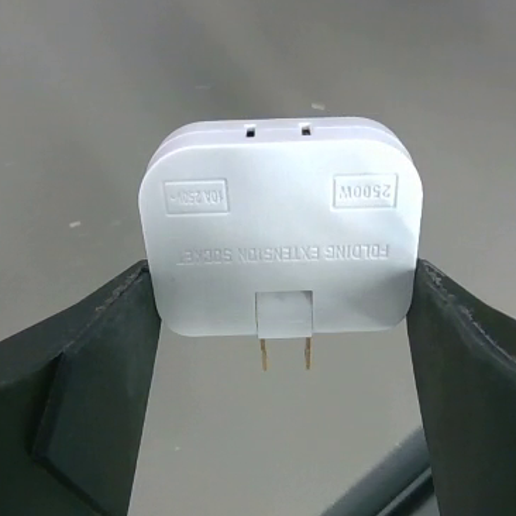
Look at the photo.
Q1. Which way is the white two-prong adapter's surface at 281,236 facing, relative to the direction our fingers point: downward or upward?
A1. up

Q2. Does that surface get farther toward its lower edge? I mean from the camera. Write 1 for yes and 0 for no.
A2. 1

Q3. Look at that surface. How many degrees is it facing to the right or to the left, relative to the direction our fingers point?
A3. right by 1°

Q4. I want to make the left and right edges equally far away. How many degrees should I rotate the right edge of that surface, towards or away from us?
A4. 0°

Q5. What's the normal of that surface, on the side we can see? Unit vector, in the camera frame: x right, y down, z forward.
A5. [-0.03, 0.50, -0.86]

